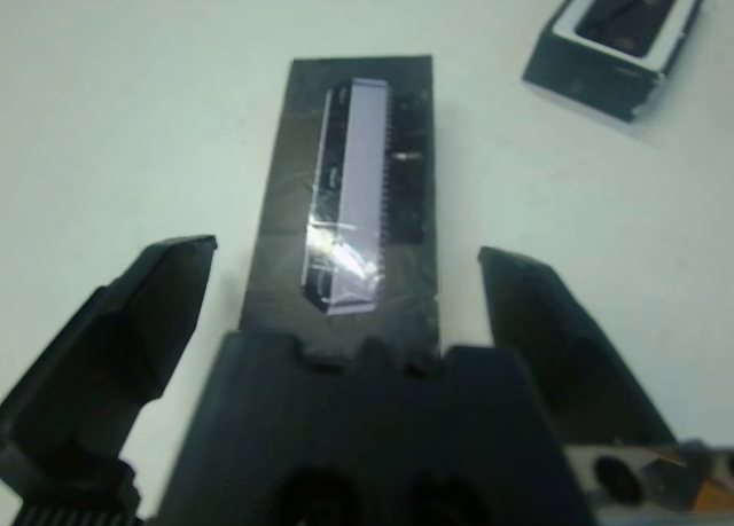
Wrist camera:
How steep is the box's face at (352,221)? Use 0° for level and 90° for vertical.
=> 0 degrees
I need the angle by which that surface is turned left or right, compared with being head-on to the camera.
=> 6 degrees left
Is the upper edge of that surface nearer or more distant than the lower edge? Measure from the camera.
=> more distant
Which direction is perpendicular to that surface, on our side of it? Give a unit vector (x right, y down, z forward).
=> x=-0.06, y=-0.42, z=-0.91
